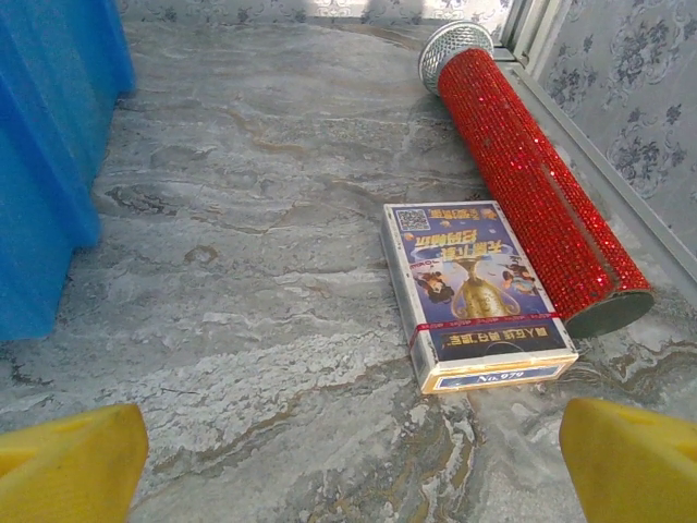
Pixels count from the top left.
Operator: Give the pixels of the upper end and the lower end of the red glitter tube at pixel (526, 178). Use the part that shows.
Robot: (437, 31) and (615, 329)
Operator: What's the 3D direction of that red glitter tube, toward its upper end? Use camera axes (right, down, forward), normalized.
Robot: (-0.15, -0.79, 0.60)
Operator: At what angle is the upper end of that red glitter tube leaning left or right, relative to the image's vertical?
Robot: 31° left.
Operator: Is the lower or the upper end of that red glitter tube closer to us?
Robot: Lower.
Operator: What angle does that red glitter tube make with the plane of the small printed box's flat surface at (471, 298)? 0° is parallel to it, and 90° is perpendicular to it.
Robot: 2°.
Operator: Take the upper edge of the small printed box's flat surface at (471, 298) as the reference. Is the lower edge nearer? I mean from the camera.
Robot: Yes.
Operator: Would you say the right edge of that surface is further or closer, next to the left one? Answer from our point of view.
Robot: Further.
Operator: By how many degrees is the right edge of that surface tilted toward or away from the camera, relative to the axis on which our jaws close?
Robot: 6° away.
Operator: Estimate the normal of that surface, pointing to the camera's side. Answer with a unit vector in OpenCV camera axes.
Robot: (0.08, -0.64, -0.77)
